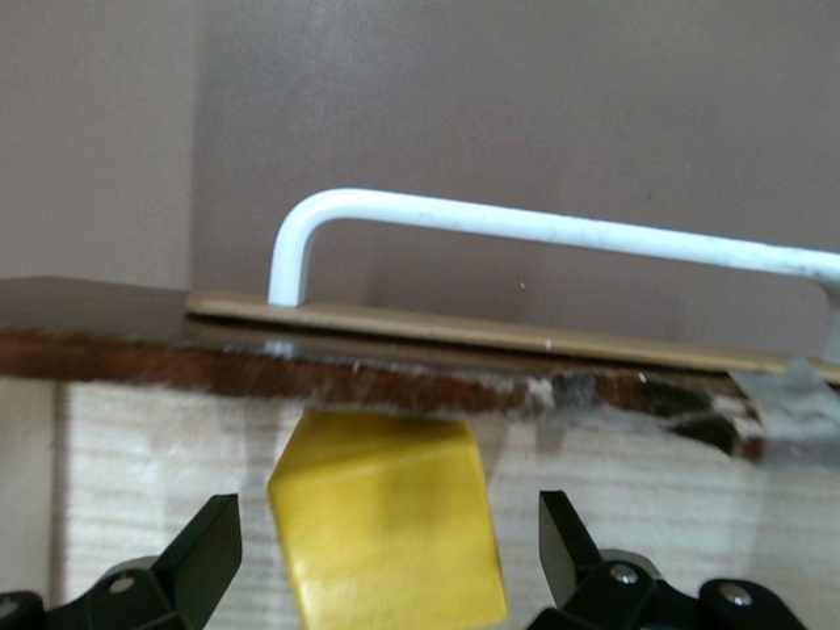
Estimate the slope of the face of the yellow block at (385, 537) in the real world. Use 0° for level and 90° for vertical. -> 4 degrees
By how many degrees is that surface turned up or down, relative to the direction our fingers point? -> 2 degrees down
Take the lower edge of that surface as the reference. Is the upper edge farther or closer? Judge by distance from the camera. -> Closer
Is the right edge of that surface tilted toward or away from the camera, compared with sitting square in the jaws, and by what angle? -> 2 degrees away
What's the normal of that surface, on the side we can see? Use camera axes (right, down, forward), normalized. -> [0.04, 0.15, -0.99]
